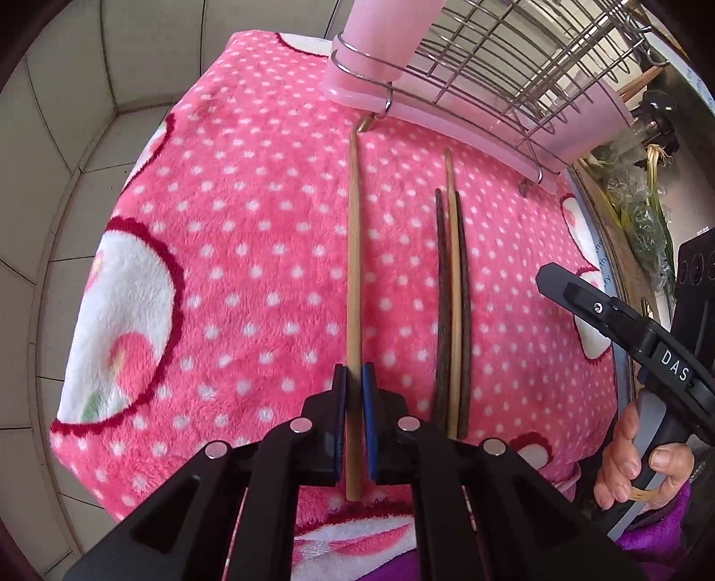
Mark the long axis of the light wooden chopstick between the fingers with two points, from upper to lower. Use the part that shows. <354, 129> and <354, 501>
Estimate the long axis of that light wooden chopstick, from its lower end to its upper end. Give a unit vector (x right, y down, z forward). (0.00, -0.91, 0.42)
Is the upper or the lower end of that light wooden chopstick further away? the upper end
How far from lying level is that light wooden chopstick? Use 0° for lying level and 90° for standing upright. 6 degrees
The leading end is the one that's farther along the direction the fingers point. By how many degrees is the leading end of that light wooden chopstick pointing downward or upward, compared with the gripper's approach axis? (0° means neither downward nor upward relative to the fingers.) upward by 52 degrees
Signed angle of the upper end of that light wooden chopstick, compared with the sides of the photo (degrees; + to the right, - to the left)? 0
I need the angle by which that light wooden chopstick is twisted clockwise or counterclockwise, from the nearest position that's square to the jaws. 0 degrees
